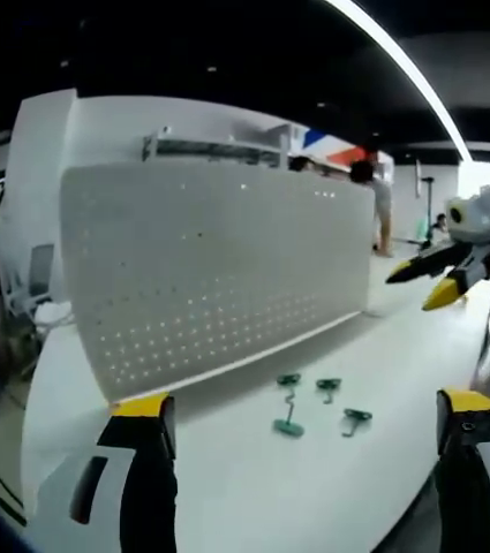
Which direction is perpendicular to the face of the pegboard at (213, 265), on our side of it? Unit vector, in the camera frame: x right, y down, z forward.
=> (0.51, 0.20, -0.84)
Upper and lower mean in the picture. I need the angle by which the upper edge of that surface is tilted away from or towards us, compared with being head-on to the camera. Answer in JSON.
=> {"direction": "towards", "degrees": 10}
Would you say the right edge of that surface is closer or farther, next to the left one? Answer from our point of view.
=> Farther
